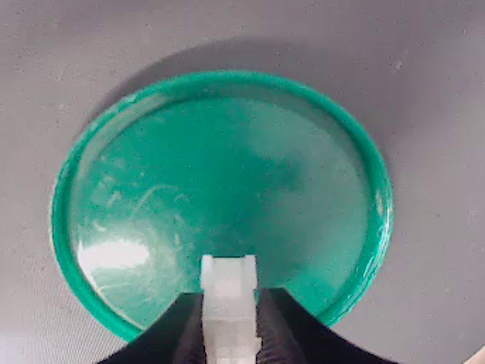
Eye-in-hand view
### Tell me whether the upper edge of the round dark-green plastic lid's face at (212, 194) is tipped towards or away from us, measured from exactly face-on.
towards

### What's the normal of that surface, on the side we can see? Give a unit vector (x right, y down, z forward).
x=0.16, y=0.33, z=-0.93

